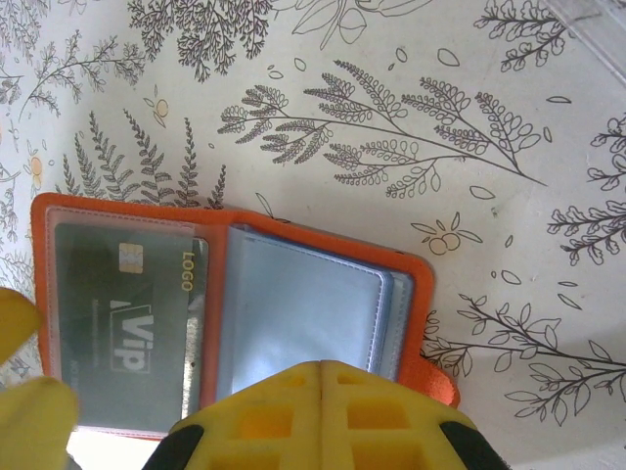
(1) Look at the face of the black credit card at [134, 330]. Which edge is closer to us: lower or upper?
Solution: the upper edge
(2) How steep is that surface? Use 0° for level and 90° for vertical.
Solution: 33°
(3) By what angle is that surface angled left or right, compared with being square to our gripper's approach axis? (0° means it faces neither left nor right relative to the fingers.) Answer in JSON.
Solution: {"direction": "right", "degrees": 1}
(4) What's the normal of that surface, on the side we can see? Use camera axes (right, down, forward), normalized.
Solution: [0.01, 0.24, -0.97]
